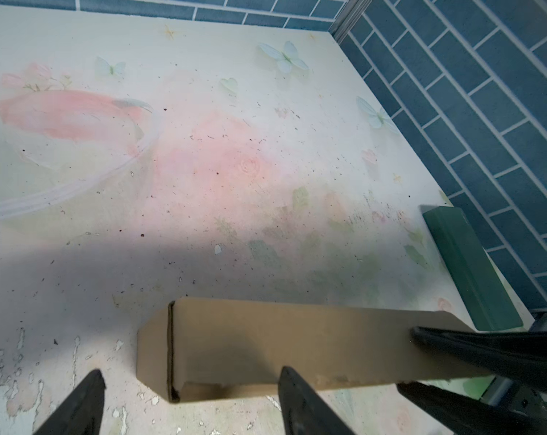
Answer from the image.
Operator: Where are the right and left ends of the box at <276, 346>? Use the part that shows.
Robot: <478, 346> and <136, 348>
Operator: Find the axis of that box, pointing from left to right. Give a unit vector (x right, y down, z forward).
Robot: (0.84, 0.12, 0.52)
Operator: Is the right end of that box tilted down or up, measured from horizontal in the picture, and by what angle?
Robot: 0°.
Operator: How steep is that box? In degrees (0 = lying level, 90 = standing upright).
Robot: 2°.
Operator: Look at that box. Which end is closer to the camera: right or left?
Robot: Left.
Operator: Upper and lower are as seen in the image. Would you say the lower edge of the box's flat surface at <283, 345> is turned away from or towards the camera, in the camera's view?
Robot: Towards.
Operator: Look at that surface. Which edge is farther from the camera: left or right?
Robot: Right.
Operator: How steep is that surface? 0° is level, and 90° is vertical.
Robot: 27°.
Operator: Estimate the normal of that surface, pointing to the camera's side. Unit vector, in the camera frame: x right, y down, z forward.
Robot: (0.41, -0.80, -0.44)
